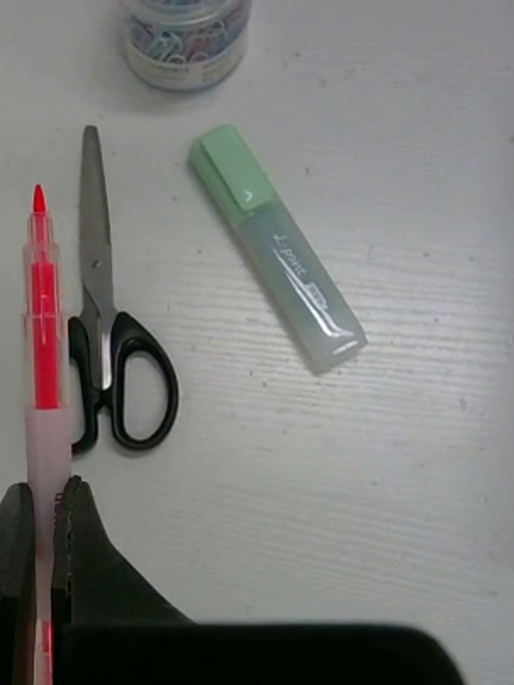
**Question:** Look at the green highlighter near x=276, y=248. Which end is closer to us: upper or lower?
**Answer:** The lower end

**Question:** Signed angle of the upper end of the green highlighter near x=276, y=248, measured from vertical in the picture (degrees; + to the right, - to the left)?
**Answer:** -31

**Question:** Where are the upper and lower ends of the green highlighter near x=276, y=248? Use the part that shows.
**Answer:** x=206, y=132 and x=345, y=363

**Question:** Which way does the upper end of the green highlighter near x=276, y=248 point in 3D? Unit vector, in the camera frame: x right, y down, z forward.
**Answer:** (-0.49, -0.86, 0.11)

